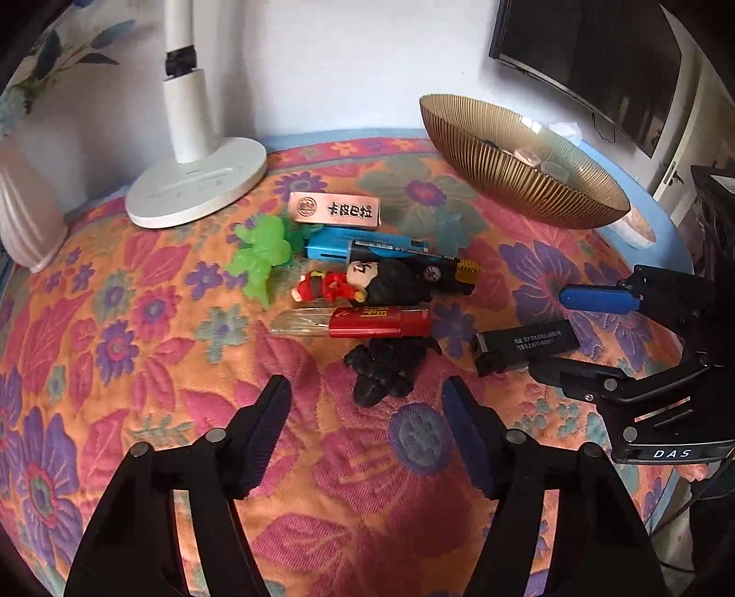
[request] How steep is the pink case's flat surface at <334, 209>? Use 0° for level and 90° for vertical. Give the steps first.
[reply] Normal (right, down, forward): [0.06, 0.19, -0.98]
Up: [0.10, -0.60, -0.80]
Result: 48°
